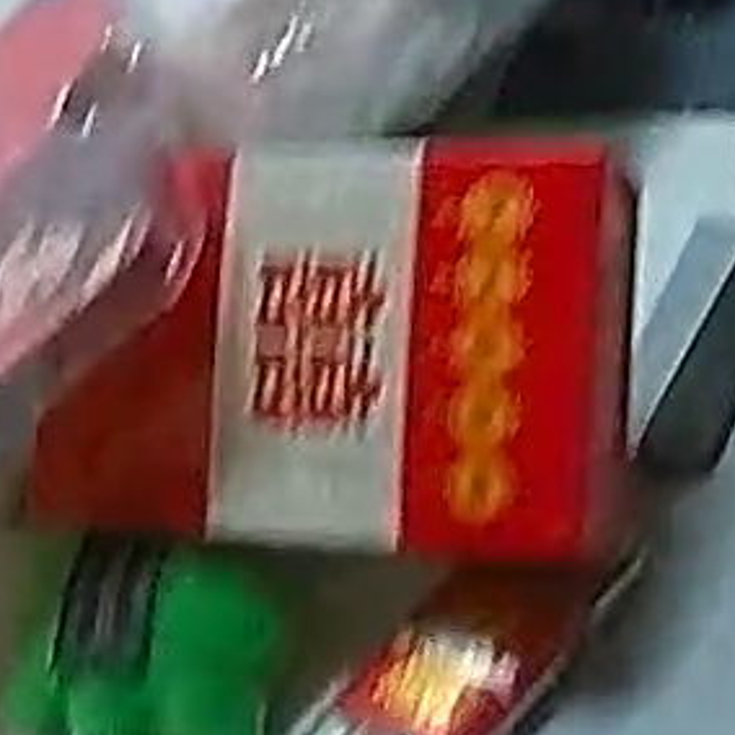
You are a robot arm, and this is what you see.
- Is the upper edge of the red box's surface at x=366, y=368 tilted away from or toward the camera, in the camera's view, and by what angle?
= 7 degrees away.
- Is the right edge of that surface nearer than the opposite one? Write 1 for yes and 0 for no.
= 1
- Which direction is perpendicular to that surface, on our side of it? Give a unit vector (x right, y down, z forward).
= x=-0.39, y=-0.11, z=-0.92
